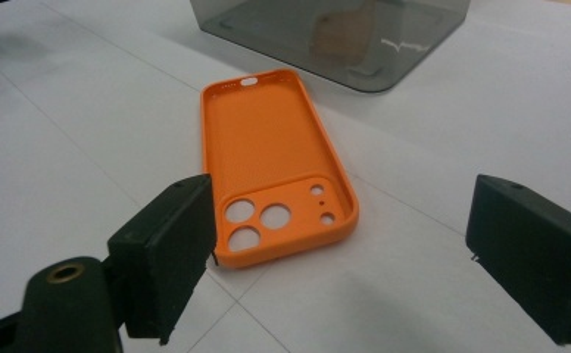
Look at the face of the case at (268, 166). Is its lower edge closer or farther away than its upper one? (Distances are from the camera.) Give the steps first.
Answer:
Normal (right, down, forward): (-0.13, -0.64, -0.75)
Result: closer
